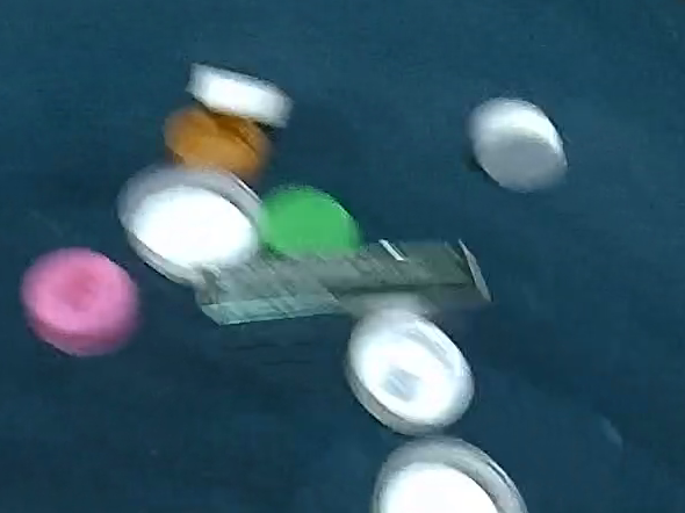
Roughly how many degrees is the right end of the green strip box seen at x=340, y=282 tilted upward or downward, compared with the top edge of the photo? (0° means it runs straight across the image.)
7 degrees up.
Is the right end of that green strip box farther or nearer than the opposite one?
Farther.
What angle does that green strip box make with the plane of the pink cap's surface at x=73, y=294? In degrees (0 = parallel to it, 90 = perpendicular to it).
6 degrees.
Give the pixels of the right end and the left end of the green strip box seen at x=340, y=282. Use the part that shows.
x=486, y=269 and x=195, y=304
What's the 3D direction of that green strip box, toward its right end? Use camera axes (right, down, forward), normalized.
(0.93, -0.14, 0.33)
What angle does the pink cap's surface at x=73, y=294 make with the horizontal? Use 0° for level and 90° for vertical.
5 degrees.
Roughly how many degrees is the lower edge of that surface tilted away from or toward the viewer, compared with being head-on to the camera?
35 degrees toward.
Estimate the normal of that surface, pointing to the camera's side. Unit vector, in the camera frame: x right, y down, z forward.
(0.07, -0.61, -0.79)
